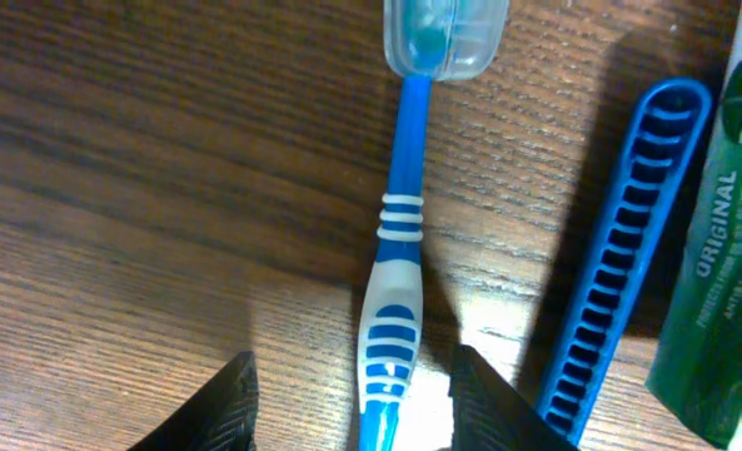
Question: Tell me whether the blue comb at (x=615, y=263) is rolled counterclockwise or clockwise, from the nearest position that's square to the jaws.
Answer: CW

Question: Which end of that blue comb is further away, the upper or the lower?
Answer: Lower

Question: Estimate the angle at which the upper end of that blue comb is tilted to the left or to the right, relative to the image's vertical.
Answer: 21 degrees right

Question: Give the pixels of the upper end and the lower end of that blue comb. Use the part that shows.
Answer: (x=685, y=78) and (x=552, y=432)

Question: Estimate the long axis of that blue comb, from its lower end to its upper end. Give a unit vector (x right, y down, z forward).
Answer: x=0.20, y=-0.95, z=-0.23

